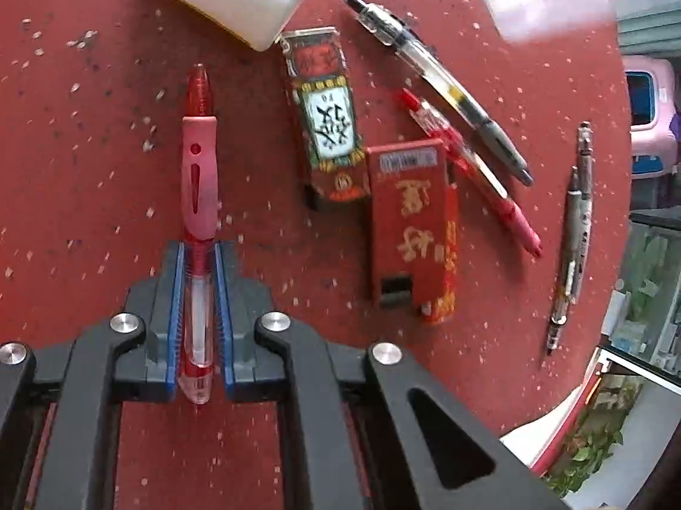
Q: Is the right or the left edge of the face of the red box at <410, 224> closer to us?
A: left
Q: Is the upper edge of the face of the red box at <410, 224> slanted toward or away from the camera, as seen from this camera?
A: toward
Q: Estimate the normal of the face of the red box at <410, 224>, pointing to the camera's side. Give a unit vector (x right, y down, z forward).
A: (0.15, 0.33, -0.93)
